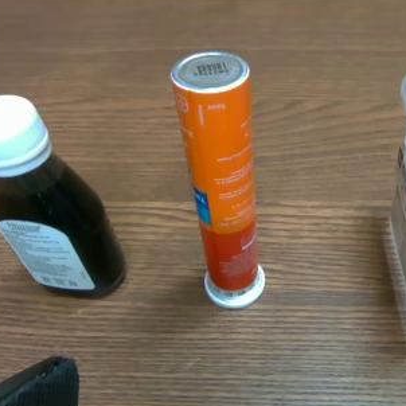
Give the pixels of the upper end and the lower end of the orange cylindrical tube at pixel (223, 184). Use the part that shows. (209, 52) and (236, 308)
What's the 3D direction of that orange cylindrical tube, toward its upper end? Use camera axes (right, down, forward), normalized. (-0.11, -0.70, -0.70)
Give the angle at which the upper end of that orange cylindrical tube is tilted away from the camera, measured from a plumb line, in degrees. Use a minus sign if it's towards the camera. 1
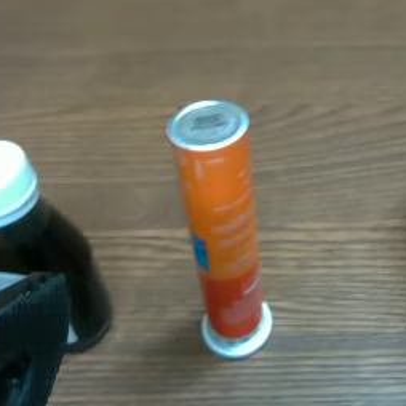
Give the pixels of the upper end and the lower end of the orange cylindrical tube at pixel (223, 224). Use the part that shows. (206, 100) and (243, 356)
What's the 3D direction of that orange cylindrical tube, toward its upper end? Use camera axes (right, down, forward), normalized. (-0.13, -0.69, -0.71)
